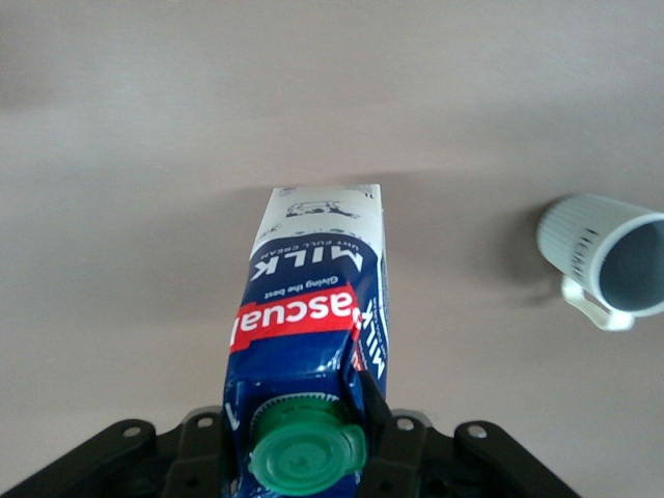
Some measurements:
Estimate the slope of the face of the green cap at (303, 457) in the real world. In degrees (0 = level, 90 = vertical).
7°
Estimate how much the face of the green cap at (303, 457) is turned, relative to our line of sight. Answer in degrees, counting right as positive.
1
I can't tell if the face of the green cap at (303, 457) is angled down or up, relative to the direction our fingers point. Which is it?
down
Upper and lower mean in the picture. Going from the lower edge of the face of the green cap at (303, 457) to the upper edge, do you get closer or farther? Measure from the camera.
closer
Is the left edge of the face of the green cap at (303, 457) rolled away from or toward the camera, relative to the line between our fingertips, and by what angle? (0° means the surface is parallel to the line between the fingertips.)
5° toward
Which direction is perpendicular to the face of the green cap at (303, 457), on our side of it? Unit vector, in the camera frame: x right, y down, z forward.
[0.08, 0.23, -0.97]
